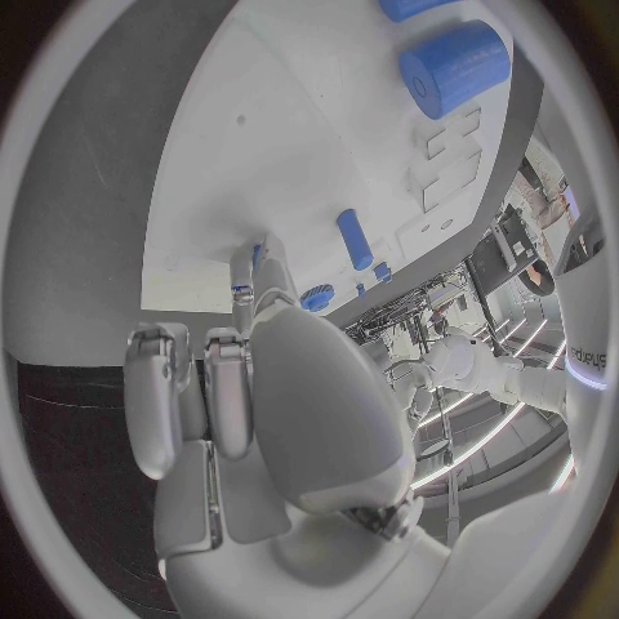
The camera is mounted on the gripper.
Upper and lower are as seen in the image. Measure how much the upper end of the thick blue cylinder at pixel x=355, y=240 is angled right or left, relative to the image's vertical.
22 degrees left

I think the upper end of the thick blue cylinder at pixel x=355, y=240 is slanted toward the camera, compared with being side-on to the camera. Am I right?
no

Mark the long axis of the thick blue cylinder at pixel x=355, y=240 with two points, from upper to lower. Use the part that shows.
x=343, y=213 and x=365, y=267

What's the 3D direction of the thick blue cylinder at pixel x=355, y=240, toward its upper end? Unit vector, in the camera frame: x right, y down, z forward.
[-0.30, -0.91, 0.28]

